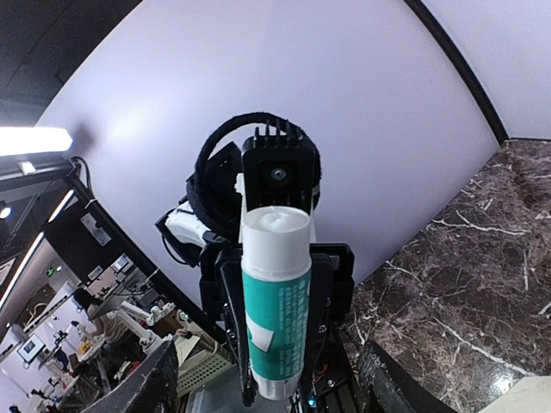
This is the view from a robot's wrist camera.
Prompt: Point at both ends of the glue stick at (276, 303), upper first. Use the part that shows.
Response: (275, 206) and (276, 399)

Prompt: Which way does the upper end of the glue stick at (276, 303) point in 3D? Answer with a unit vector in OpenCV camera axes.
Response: [-0.01, -0.95, -0.31]

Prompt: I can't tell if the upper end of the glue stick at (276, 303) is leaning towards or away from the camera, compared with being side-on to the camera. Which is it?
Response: Towards.

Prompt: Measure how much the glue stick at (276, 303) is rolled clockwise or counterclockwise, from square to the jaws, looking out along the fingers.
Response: Counterclockwise by 1°.

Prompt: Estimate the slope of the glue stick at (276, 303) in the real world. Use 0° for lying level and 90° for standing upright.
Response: 50°.

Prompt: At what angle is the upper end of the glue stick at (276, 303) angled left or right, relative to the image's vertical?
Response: 0°.

